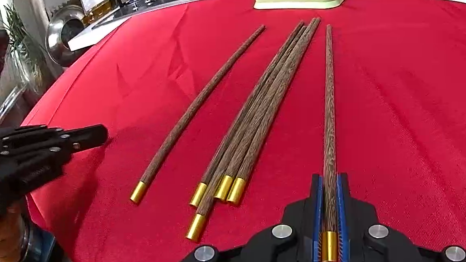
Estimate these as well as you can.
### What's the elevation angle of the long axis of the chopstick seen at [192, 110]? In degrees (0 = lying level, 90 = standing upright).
0 deg

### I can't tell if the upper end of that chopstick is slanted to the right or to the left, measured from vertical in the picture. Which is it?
To the right

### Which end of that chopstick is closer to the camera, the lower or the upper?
The lower end

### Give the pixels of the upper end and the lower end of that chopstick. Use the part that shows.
[263, 25] and [133, 202]

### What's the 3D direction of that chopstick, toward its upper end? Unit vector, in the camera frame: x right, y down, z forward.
(0.42, -0.72, 0.55)

